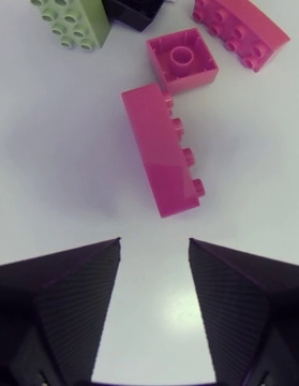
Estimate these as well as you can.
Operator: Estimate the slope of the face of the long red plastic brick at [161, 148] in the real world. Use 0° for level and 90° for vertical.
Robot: 2°
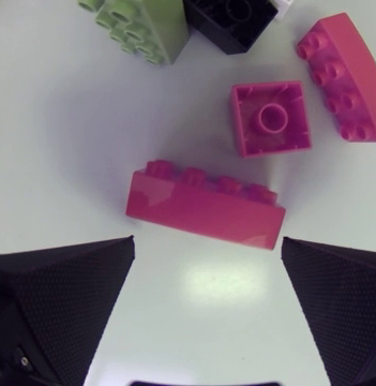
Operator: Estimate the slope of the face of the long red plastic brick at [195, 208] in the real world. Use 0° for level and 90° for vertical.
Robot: 1°
